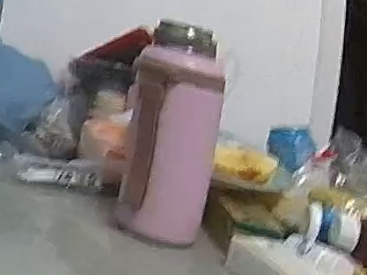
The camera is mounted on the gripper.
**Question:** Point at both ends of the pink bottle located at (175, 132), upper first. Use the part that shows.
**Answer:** (185, 23) and (156, 241)

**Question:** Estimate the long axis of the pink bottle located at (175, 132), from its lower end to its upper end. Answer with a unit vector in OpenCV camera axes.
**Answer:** (0.19, -0.98, -0.08)

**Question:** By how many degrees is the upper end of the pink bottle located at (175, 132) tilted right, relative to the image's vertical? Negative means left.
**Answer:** 7

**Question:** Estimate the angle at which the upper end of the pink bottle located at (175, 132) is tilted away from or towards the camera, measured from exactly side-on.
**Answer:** Towards by 5°

